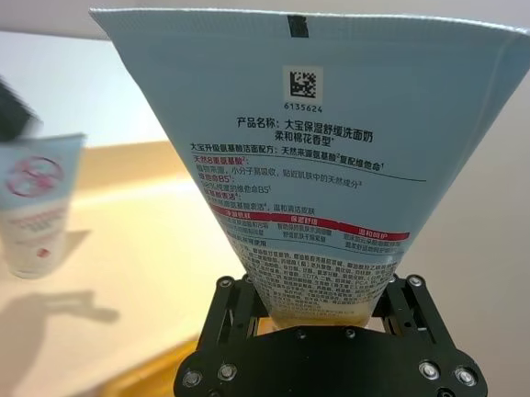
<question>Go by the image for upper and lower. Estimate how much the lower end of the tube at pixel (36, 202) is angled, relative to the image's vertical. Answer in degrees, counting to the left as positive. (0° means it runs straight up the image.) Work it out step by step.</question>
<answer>Ends: lower (31, 277); upper (41, 129)
Result: 4</answer>
